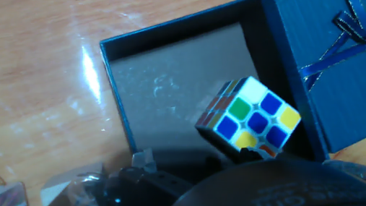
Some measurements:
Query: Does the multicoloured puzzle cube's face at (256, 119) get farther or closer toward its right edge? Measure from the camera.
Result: farther
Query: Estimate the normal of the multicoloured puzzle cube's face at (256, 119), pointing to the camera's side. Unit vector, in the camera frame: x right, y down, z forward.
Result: x=0.21, y=-0.02, z=-0.98
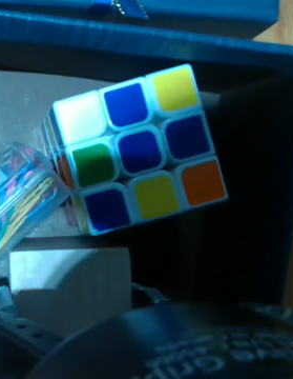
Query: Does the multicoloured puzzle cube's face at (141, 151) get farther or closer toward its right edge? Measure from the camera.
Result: farther
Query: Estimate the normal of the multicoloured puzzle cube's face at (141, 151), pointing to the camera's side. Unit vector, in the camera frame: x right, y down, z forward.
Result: x=0.27, y=-0.02, z=-0.96
